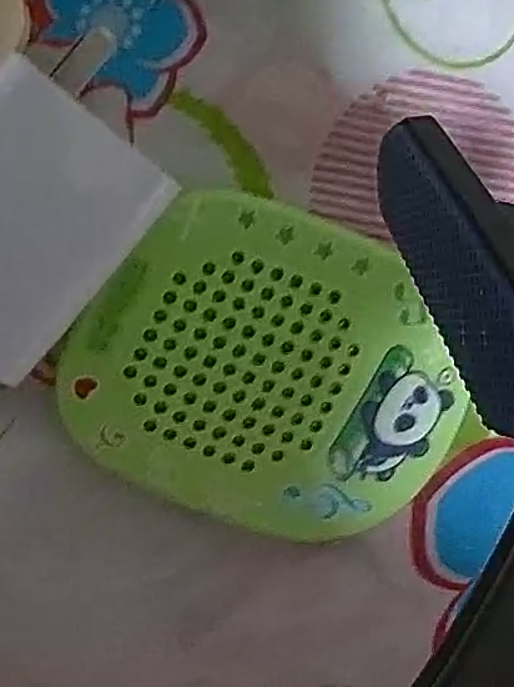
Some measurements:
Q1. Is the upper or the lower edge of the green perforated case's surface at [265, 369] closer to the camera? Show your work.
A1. Normal (right, down, forward): x=0.12, y=0.12, z=-0.99
Result: the upper edge

